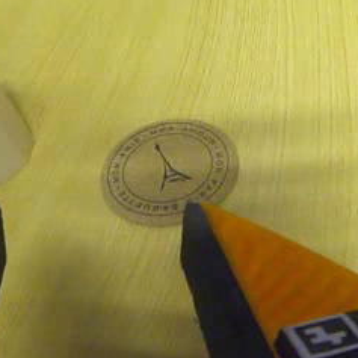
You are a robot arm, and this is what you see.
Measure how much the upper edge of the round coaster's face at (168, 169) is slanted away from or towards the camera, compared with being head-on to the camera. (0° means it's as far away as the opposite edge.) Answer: 32 degrees away
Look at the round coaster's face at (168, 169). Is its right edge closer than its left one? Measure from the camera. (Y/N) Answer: Y
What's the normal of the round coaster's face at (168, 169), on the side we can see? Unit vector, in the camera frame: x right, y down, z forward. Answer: (-0.23, -0.49, -0.84)
